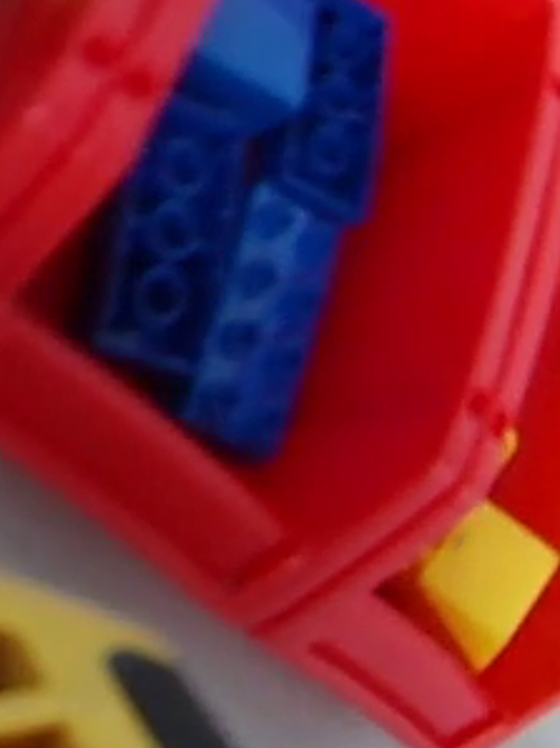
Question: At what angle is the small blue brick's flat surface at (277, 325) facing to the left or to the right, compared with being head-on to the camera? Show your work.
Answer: Normal (right, down, forward): (0.59, -0.06, -0.80)
Result: 36° right

